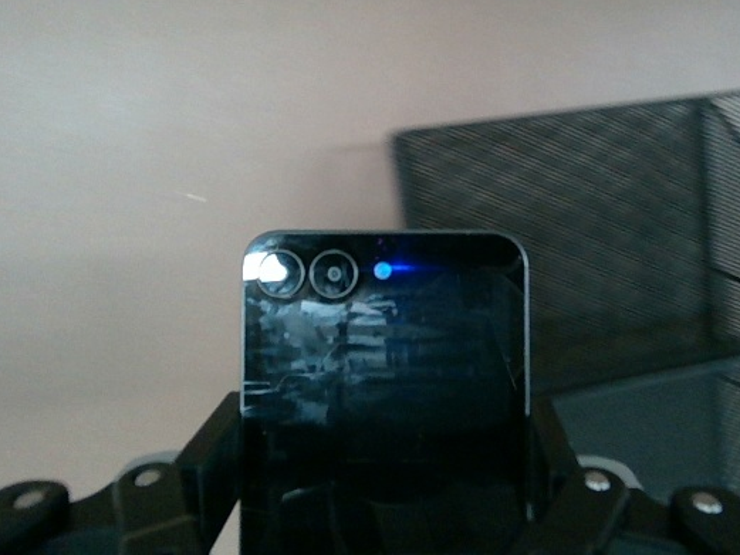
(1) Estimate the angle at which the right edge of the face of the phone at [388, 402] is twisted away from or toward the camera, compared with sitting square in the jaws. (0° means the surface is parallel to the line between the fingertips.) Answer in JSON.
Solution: {"direction": "toward", "degrees": 1}
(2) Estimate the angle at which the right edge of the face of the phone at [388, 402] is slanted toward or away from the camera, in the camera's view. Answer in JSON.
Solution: {"direction": "toward", "degrees": 5}
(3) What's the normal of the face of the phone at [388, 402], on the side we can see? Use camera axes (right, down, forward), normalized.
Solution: [-0.12, 0.06, -0.99]
